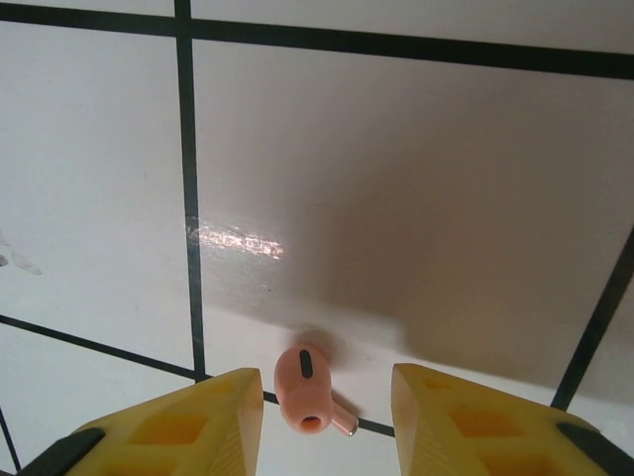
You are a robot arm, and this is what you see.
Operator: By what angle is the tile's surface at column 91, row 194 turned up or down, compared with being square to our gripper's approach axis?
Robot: 3 degrees up.
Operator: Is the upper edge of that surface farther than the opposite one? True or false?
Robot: False.
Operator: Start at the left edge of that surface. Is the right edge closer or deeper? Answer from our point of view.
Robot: Closer.
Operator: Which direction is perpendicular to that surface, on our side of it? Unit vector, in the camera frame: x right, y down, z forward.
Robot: (-0.26, 0.38, -0.89)
